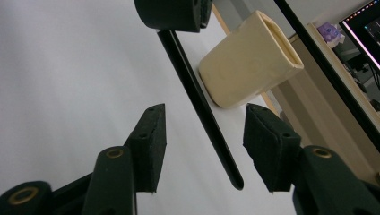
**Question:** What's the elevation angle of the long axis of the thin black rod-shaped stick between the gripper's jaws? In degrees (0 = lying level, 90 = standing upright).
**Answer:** 19°

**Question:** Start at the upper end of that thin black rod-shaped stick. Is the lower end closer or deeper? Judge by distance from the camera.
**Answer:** Deeper

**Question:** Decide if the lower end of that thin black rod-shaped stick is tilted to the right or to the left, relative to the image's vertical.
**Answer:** Right

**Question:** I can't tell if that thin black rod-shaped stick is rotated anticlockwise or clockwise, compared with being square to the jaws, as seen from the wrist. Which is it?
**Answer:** Anticlockwise

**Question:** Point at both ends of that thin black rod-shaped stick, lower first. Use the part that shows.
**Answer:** (241, 189) and (163, 28)

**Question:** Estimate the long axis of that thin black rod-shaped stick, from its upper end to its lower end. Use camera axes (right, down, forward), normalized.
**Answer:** x=0.42, y=0.84, z=0.33

